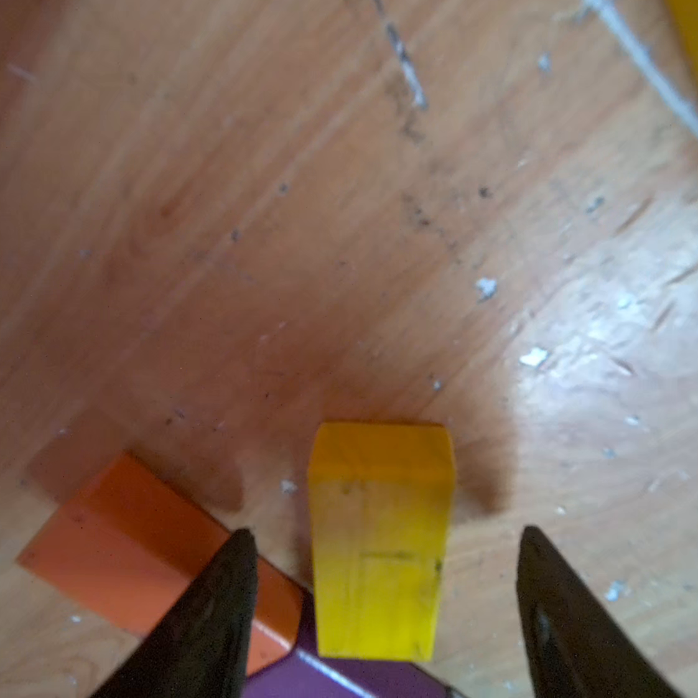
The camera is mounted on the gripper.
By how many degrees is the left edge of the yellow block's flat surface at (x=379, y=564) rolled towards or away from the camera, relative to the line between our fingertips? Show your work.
Normal (right, down, forward): (-0.10, 0.49, -0.86)
Line between the fingertips: (1.00, 0.00, -0.09)
Result: away by 2°

